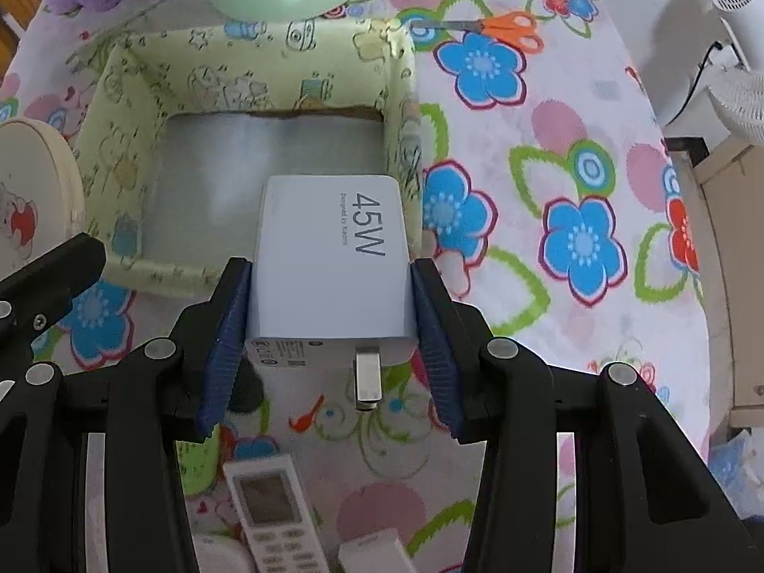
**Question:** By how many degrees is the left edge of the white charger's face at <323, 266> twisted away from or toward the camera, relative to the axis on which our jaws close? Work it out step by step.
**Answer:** Normal (right, down, forward): (0.09, -0.41, -0.91)
Line between the fingertips: (0.99, -0.02, 0.13)
Result: Away by 1 degree.

